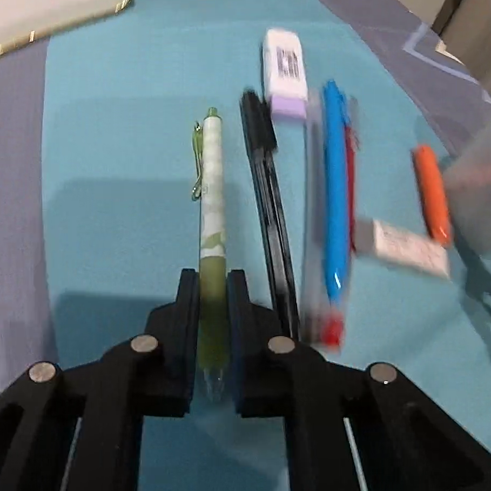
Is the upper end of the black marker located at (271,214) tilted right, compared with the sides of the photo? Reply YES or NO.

NO

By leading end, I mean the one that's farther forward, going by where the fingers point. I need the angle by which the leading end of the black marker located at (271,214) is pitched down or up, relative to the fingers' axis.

Up by 45 degrees

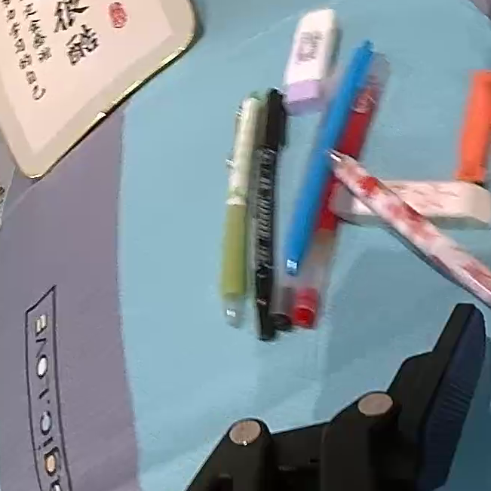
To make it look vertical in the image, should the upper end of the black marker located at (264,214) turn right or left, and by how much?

Turn it left by 3 degrees

